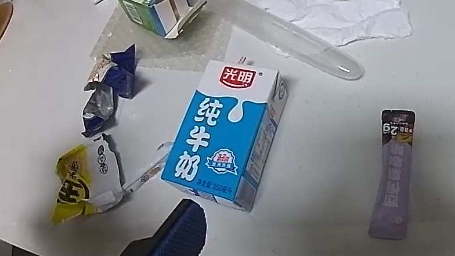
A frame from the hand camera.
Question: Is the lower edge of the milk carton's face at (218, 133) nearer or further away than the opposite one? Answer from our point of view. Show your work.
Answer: Normal (right, down, forward): x=-0.34, y=-0.44, z=-0.83
Result: nearer

